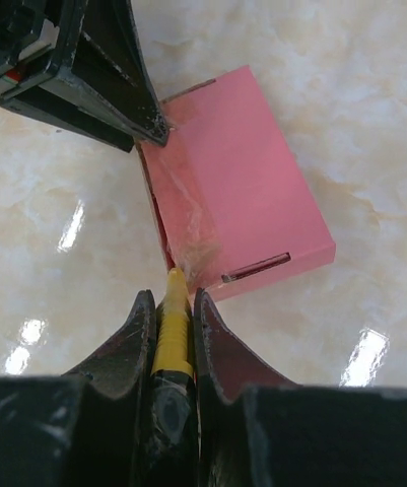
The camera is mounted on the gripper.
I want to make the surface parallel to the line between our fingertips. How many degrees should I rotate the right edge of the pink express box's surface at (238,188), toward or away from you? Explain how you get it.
Normal (right, down, forward): (-0.22, -0.33, -0.92)
Line between the fingertips: (1.00, 0.01, 0.05)
Result: Turn it 15° away from me.
